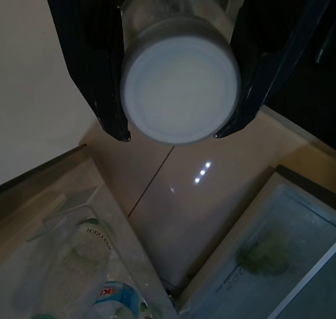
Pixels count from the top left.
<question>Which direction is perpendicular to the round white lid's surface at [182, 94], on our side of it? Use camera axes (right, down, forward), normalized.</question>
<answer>(0.07, 0.62, -0.78)</answer>
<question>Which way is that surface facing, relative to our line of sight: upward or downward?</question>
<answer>downward</answer>
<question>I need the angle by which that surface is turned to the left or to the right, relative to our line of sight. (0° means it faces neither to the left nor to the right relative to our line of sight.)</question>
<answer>7 degrees to the right</answer>
